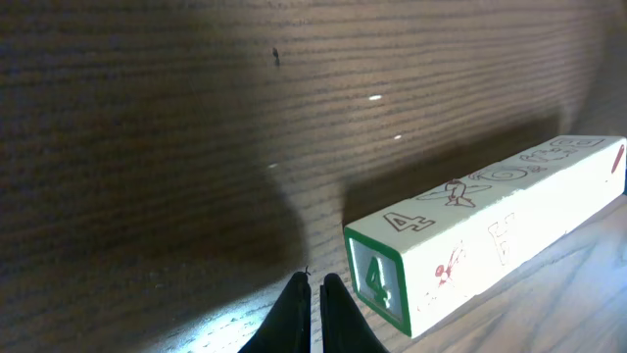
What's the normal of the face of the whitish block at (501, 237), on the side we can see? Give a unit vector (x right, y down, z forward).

x=0.48, y=0.09, z=-0.87

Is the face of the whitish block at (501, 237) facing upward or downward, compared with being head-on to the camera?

Down.

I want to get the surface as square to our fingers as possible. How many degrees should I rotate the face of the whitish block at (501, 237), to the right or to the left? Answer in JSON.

{"turn": "left", "degrees": 30}

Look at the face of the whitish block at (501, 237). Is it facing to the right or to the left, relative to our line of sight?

Right.

